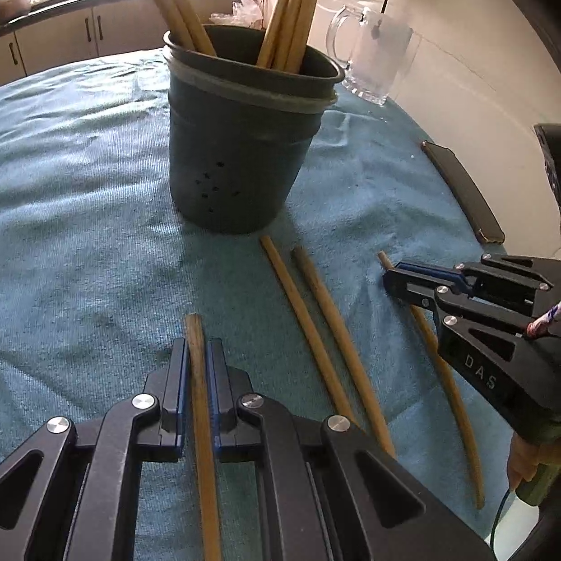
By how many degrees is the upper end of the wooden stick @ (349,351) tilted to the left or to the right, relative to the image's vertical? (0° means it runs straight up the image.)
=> 24 deg to the left.
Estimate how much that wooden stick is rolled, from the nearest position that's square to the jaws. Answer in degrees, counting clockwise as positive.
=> -25
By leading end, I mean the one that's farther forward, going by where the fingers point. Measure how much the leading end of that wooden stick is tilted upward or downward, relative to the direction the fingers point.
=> 46 deg upward.
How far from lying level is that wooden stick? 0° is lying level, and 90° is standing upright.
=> 2 deg.
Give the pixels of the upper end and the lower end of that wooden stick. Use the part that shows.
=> (295,247) and (389,459)
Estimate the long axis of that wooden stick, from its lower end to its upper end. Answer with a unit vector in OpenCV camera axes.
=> (-0.44, -0.84, 0.31)
